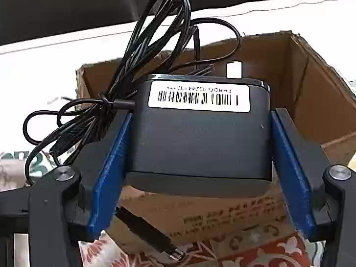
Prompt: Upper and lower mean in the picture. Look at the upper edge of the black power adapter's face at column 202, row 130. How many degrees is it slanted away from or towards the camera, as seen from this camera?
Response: away from the camera by 15°

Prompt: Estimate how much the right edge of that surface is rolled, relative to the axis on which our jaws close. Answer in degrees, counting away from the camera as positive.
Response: 2

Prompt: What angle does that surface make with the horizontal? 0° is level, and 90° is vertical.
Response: 23°

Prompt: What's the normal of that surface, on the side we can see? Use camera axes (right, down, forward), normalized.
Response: x=-0.03, y=-0.24, z=-0.97

